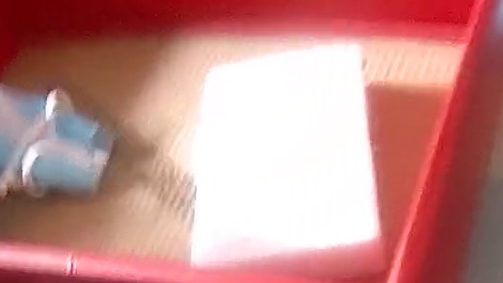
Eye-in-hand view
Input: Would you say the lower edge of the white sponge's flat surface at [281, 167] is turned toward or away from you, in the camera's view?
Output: toward
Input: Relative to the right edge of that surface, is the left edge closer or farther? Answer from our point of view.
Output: farther
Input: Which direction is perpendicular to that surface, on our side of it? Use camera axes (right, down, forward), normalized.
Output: x=-0.33, y=-0.69, z=-0.65
